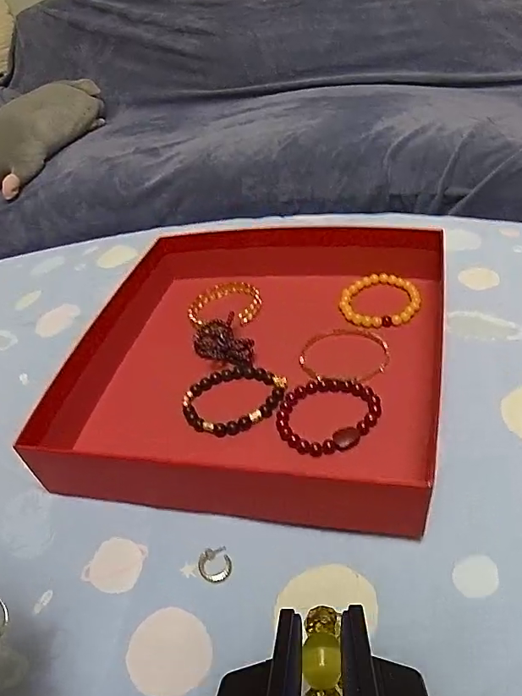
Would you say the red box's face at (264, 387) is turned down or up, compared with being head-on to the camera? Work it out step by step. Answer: Normal (right, down, forward): (-0.19, -0.75, -0.64)
Result: Up
